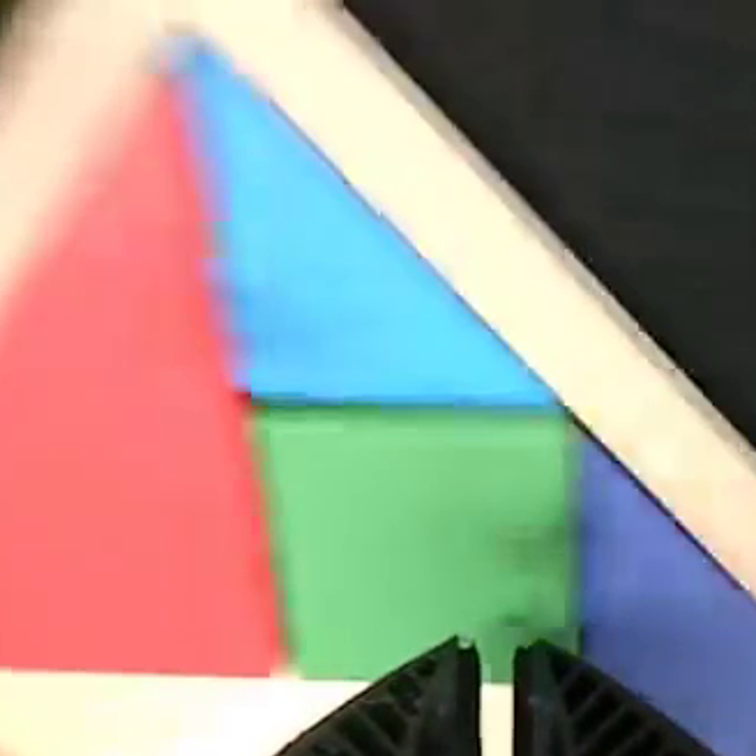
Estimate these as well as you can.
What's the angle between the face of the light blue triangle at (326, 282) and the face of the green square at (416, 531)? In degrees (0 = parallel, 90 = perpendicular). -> 2 deg
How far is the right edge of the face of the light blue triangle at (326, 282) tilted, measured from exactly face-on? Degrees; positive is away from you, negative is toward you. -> -12
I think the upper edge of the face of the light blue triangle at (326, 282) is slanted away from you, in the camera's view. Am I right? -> No
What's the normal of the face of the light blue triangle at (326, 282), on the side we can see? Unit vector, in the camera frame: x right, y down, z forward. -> (-0.15, 0.35, -0.93)
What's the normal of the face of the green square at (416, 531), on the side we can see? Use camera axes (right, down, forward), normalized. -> (-0.17, 0.37, -0.91)
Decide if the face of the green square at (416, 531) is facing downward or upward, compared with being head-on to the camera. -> Down
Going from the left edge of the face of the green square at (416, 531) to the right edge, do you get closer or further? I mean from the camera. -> Closer
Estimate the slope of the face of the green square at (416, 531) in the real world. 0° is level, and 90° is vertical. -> 2 deg
